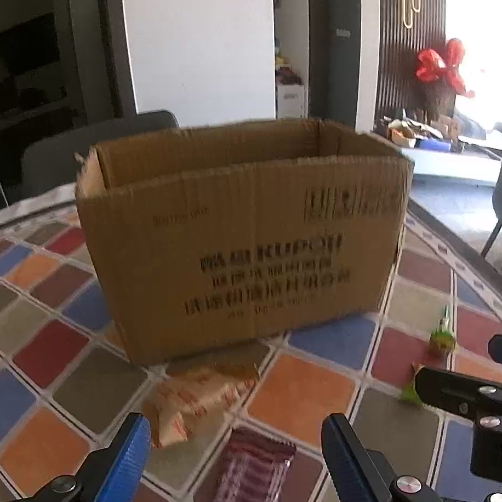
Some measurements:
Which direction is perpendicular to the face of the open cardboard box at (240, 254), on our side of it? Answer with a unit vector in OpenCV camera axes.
x=0.30, y=0.52, z=-0.80
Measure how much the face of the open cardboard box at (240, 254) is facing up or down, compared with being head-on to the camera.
Down by 33 degrees
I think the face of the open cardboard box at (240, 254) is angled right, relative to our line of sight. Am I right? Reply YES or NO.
YES
